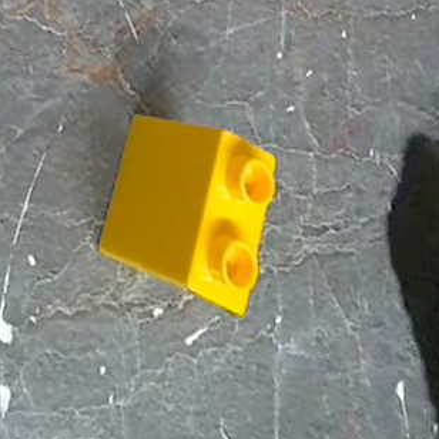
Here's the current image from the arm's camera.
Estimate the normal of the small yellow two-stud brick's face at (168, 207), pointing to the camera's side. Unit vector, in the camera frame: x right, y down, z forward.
x=-0.76, y=-0.28, z=-0.58
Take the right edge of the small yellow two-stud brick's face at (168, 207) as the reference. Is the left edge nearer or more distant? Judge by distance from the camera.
More distant
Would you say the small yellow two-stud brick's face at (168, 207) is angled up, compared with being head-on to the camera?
Yes
